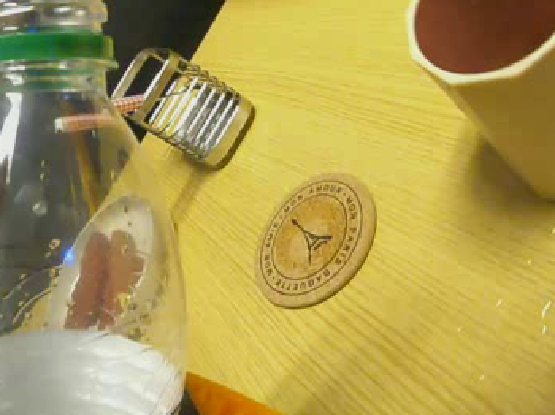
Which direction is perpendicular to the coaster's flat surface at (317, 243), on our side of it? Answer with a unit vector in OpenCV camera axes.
(-0.63, -0.48, -0.61)
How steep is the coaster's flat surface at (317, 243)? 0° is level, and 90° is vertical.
2°.
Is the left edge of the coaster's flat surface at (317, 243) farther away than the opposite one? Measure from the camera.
Yes.
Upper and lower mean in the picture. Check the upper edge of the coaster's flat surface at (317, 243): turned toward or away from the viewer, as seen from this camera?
Away.
